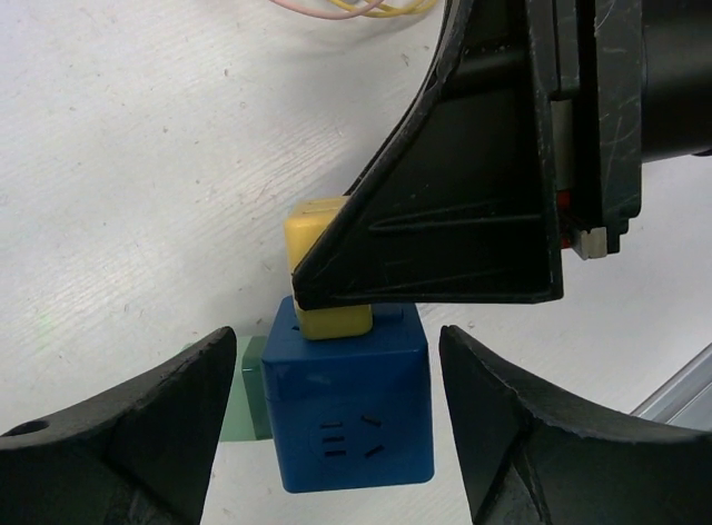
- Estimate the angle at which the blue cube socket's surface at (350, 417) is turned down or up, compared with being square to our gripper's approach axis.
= Up by 37 degrees.
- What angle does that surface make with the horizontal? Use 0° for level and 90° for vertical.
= 17 degrees.
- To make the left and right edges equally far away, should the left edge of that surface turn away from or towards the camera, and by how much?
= Turn it towards the camera by 2 degrees.
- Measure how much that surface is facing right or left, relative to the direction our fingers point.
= Left by 1 degree.
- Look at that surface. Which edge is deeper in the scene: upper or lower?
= Lower.
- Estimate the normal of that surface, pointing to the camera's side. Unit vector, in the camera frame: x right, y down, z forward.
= (-0.02, 0.20, -0.98)
